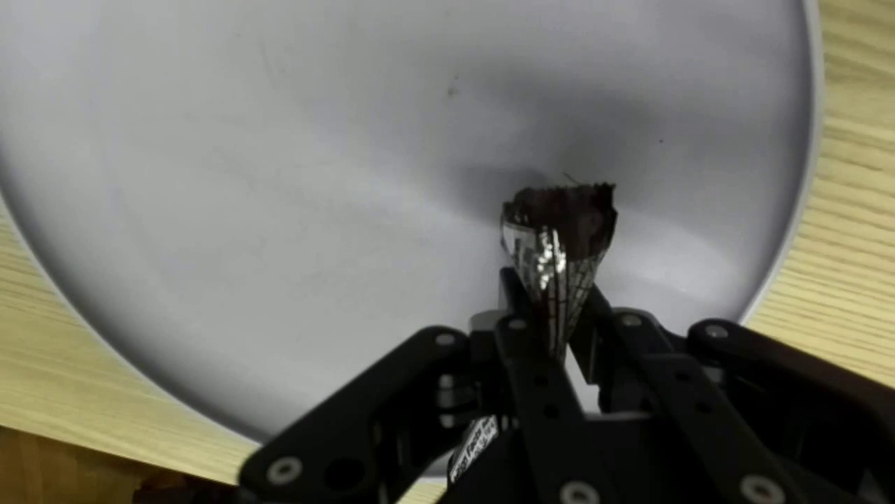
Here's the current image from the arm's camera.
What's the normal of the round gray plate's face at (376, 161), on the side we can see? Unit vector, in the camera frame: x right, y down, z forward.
[-0.12, 0.48, -0.87]
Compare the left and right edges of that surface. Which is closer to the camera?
right
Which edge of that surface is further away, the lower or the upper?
lower
